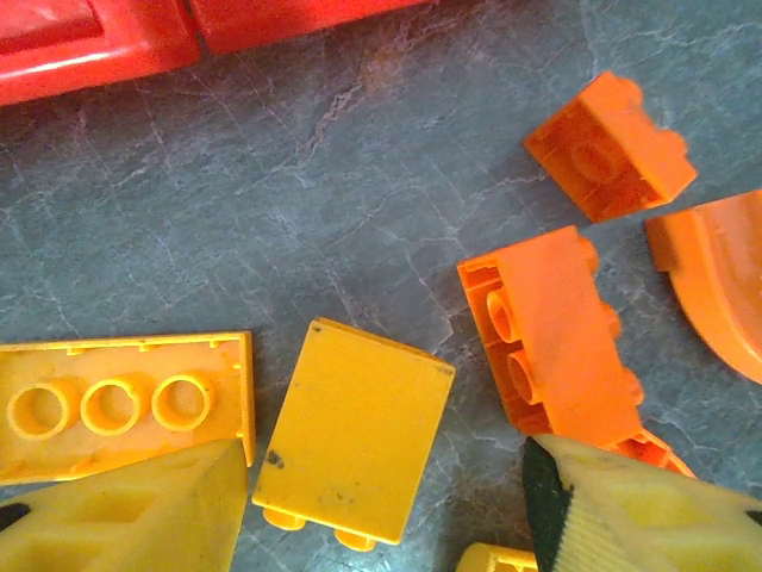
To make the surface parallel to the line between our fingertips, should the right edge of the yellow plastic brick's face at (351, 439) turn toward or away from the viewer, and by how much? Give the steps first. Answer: Normal (right, down, forward): x=0.11, y=-0.04, z=-0.99
Line between the fingertips: x=1.00, y=-0.02, z=-0.01
Result: turn it 7 degrees toward the viewer
